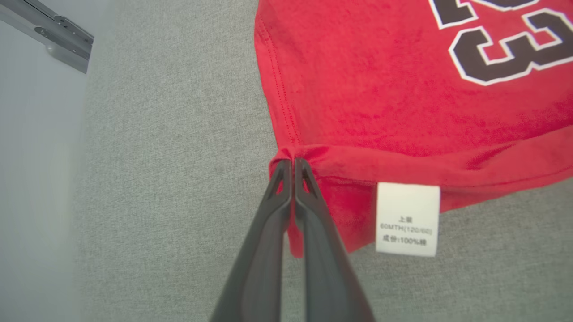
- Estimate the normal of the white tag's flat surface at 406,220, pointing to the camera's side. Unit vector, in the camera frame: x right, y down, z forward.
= x=-0.32, y=-0.15, z=-0.93
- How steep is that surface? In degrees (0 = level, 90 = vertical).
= 2 degrees
